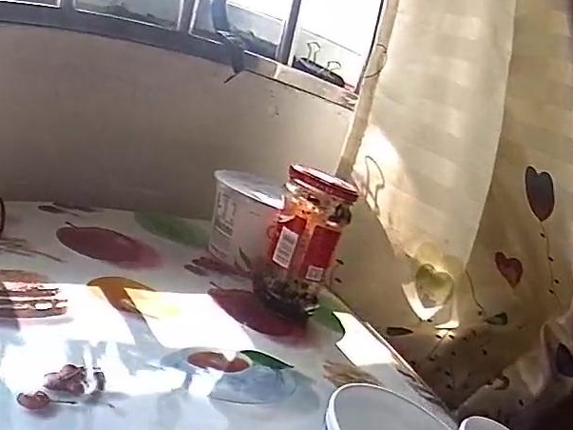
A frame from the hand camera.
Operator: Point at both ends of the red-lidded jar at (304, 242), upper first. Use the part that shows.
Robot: (326, 172) and (279, 313)
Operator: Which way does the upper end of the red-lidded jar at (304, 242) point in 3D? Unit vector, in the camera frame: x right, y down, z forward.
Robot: [0.33, -0.92, -0.21]
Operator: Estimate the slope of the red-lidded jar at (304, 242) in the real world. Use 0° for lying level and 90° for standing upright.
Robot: 89 degrees.
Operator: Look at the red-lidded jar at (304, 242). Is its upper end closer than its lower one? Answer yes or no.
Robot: Yes.
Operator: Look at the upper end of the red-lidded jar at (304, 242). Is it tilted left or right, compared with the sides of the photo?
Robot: Right.
